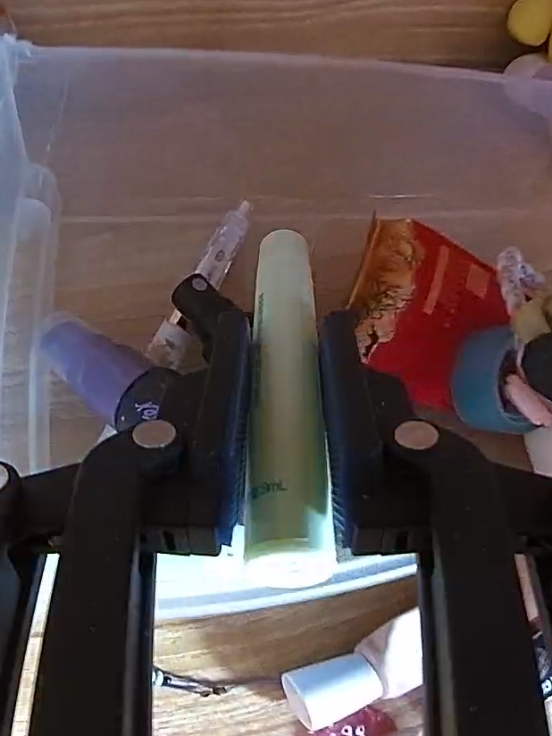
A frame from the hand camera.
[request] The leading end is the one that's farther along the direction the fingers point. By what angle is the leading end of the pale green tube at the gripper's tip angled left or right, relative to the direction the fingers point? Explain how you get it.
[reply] Ends: upper (284,230); lower (289,588)
Axis, lower to upper (right, down, forward): (0.00, -0.76, 0.65)
Fingers: (0.01, -0.56, 0.83)
Result: 0 deg
